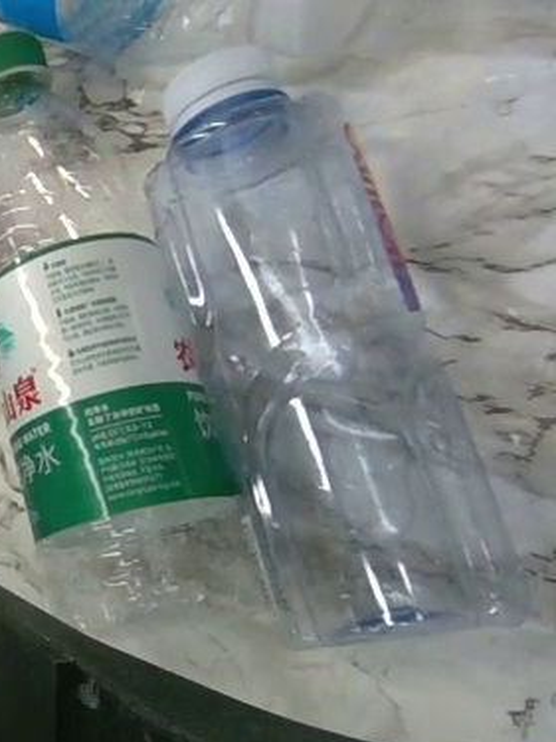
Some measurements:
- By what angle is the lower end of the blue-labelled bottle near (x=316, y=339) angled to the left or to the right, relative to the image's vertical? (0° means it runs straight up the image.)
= 18° right.
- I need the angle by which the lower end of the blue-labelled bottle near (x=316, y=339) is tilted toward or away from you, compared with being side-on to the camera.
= 9° toward.
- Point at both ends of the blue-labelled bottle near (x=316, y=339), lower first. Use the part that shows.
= (x=411, y=636) and (x=221, y=49)
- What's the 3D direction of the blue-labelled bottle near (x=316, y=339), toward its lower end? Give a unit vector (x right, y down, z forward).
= (0.28, 0.95, -0.12)
